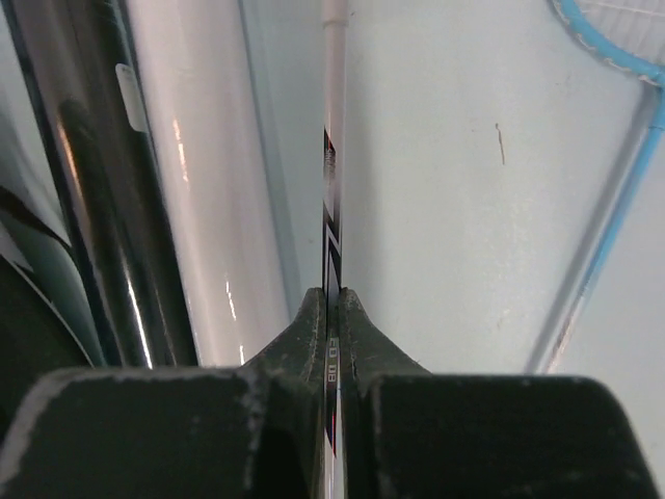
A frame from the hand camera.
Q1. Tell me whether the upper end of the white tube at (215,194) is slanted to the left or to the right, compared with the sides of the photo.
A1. To the left.

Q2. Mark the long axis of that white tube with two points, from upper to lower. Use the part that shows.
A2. (180,0) and (246,362)

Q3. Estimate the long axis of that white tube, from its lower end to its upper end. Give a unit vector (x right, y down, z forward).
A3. (-0.14, -0.98, -0.14)

